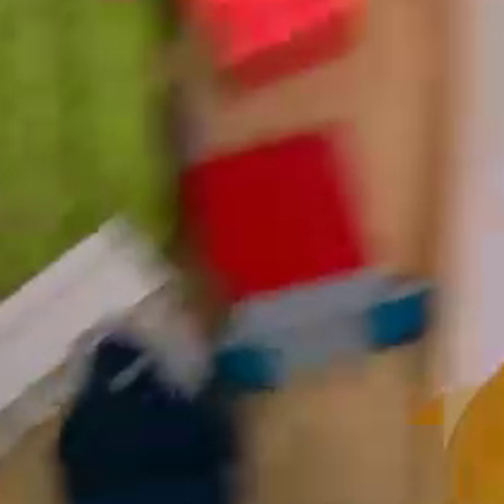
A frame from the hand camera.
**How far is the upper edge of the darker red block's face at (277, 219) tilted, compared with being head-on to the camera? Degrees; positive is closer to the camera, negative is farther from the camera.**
1

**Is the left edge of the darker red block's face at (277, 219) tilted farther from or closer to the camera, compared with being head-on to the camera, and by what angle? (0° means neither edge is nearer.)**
Farther from the camera by 2°

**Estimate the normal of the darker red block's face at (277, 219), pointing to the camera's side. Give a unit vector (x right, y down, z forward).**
(-0.05, 0.05, -1.00)

